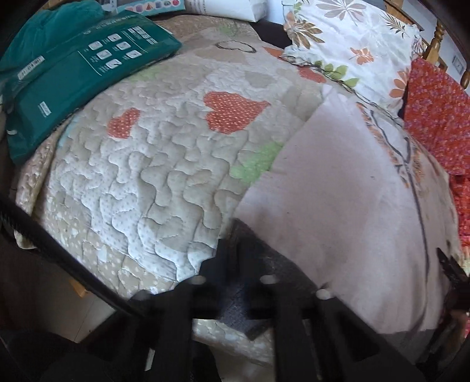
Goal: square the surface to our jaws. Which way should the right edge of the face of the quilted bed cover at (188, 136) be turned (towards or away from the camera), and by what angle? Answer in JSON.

{"turn": "towards", "degrees": 12}

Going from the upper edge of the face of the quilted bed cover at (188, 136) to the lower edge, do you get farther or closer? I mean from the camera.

closer

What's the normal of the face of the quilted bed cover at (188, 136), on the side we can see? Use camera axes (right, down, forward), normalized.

x=0.23, y=-0.47, z=-0.85

